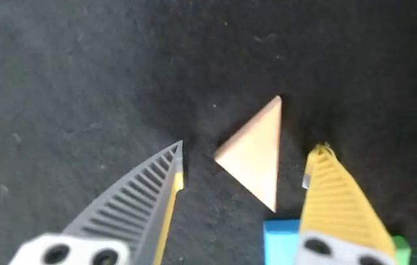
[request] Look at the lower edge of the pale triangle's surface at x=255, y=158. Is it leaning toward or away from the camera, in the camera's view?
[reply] away from the camera
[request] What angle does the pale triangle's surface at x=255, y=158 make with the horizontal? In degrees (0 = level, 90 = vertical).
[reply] 3°
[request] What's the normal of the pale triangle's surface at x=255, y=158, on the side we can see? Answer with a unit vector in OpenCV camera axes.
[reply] (-0.05, 0.40, -0.92)
